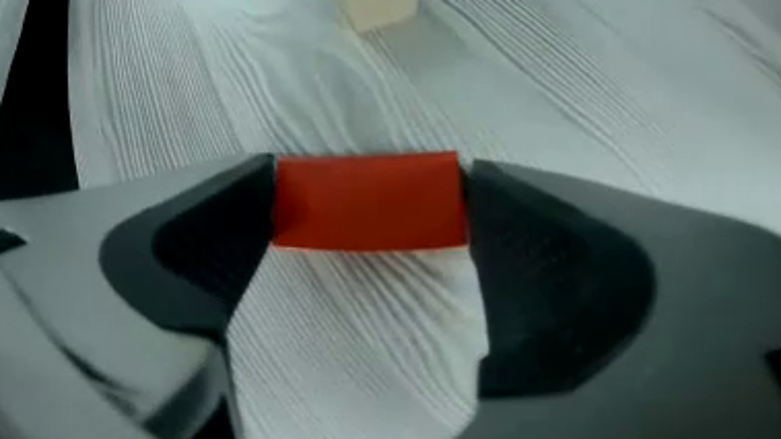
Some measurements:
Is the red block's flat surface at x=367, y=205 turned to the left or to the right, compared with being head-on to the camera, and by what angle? 6° left
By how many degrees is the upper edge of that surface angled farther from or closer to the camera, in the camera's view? 6° closer
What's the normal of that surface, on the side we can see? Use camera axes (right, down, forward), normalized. [-0.04, 0.15, -0.99]
